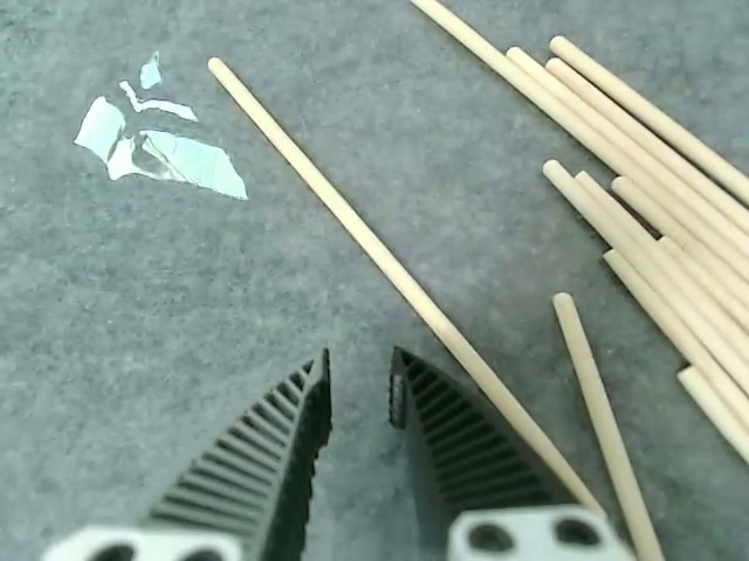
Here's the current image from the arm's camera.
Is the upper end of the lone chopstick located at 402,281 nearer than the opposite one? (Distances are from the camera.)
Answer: no
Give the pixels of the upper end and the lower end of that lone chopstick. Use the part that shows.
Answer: 211,58 and 601,513
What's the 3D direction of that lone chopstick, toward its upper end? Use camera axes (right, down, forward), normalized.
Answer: (-0.62, -0.74, 0.28)
